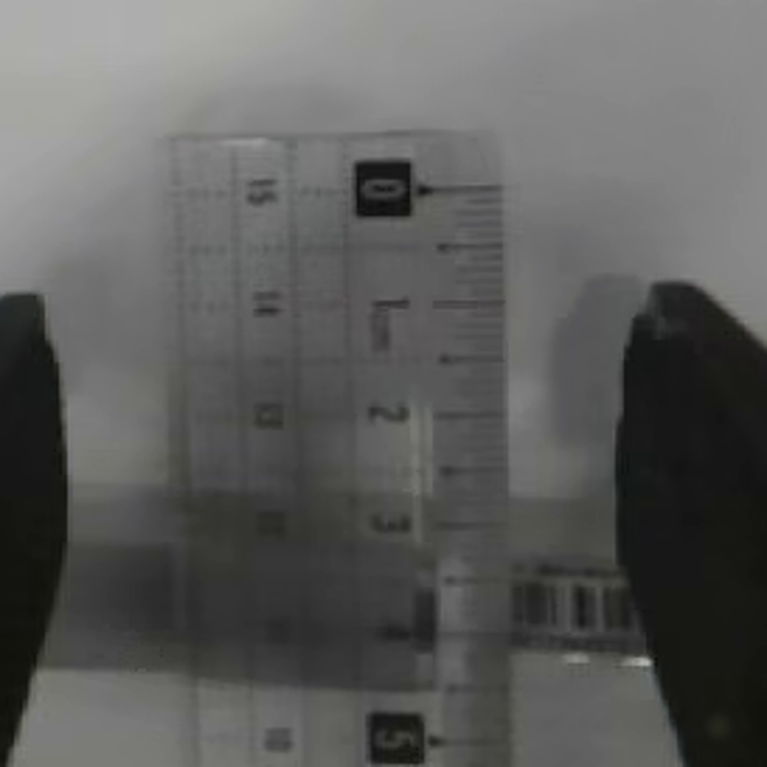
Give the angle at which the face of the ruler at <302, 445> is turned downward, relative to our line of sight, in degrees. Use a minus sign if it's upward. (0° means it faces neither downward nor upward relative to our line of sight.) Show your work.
Normal (right, down, forward): x=-0.12, y=0.33, z=-0.93
Result: 22

